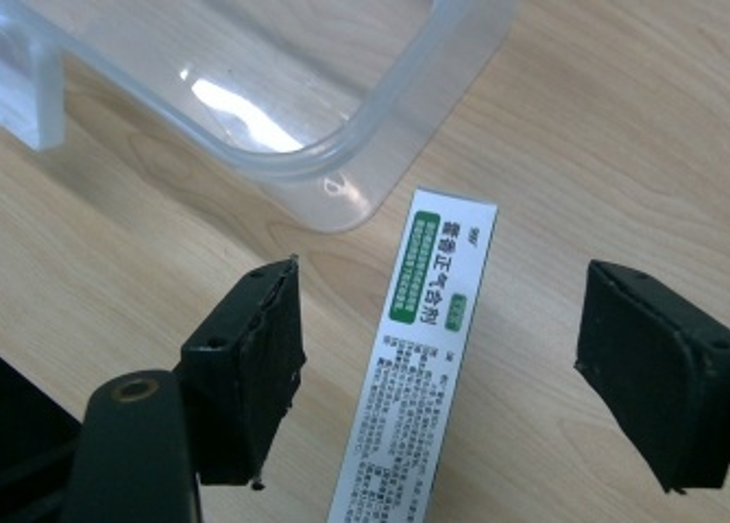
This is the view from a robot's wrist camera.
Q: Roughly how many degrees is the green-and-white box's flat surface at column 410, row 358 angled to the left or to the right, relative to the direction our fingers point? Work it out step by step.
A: Normal (right, down, forward): x=-0.13, y=-0.22, z=-0.97
Fingers: x=0.07, y=-0.31, z=0.95
Result: 5 degrees left
